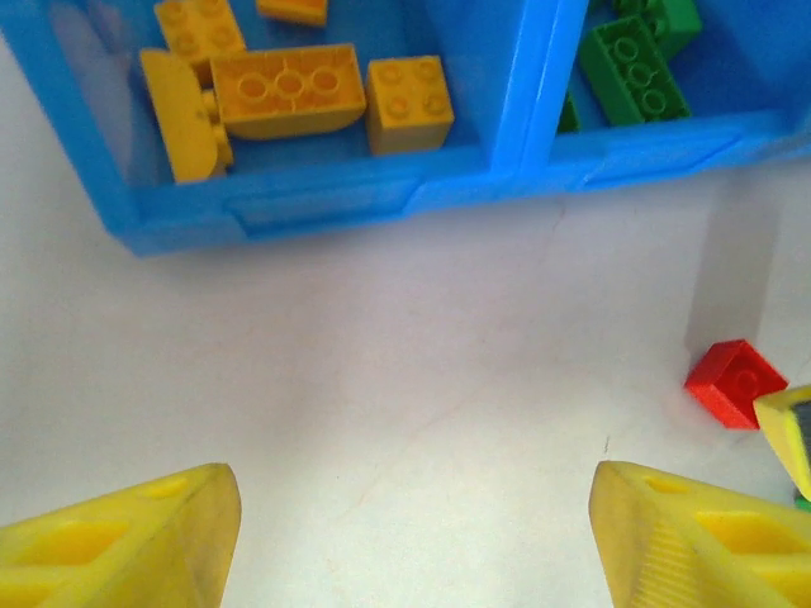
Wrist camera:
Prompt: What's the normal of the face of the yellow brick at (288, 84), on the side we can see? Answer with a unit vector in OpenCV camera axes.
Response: [0.20, -0.12, -0.97]

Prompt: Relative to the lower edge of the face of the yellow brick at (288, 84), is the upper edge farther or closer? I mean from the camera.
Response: Farther

